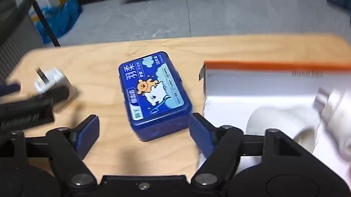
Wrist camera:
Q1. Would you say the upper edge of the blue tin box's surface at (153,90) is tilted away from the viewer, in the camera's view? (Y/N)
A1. Y

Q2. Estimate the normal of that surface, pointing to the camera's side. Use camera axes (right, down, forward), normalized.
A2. (-0.12, -0.57, -0.81)

